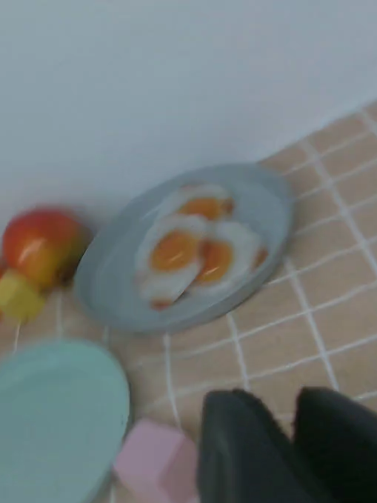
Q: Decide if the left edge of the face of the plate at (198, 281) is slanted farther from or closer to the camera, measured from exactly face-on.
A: farther
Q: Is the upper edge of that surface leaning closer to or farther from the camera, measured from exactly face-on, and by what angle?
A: farther by 46°
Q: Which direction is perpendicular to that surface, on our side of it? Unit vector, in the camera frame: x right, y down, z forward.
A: (-0.36, -0.70, -0.62)
